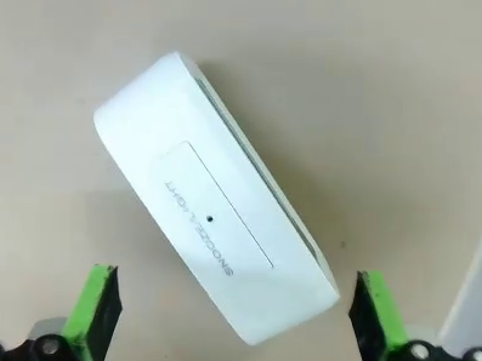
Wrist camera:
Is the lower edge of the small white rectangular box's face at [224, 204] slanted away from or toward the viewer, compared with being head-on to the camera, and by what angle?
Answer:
12 degrees away from the viewer
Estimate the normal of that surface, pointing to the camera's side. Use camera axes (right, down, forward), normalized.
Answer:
(-0.02, 0.15, -0.99)
